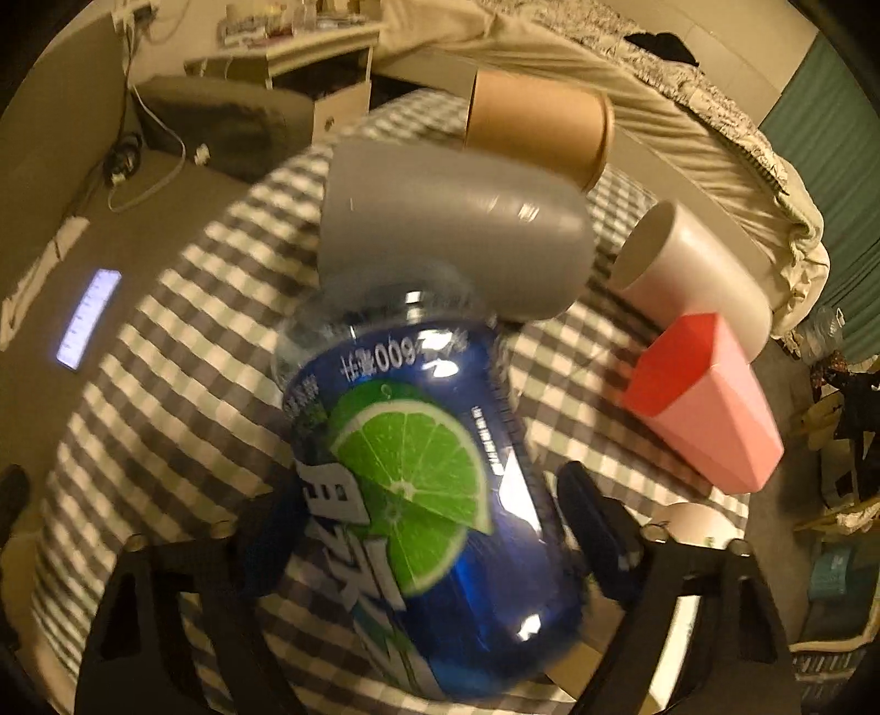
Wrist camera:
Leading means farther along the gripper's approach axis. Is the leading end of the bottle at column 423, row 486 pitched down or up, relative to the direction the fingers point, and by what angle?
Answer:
Up by 58 deg
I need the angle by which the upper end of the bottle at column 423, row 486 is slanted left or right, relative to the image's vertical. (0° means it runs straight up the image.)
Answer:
Left by 17 deg
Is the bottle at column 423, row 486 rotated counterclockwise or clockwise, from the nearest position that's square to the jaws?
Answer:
Counterclockwise
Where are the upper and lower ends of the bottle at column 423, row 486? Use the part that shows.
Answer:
column 363, row 268 and column 496, row 694
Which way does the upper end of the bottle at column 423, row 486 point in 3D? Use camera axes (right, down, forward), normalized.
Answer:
x=-0.29, y=-0.91, z=0.31
